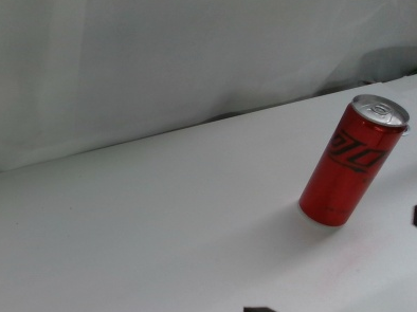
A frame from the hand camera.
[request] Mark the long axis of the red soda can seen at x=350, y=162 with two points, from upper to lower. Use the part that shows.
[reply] x=385, y=98 and x=317, y=222
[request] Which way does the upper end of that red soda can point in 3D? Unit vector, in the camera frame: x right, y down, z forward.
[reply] [0.33, -0.87, -0.36]
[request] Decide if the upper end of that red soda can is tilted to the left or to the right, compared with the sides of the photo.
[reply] Right.
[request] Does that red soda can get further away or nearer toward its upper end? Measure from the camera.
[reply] Nearer.
